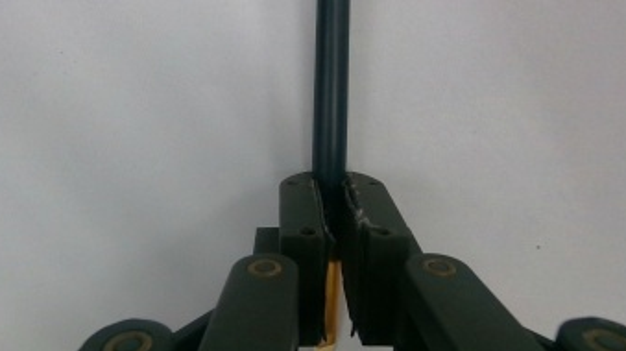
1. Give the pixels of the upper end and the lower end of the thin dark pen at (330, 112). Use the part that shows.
(332, 0) and (328, 211)
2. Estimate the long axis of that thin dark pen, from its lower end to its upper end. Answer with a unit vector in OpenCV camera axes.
x=0.00, y=-0.98, z=-0.19
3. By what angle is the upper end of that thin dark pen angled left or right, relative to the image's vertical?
right by 1°
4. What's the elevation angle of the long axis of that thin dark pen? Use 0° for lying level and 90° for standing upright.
2°
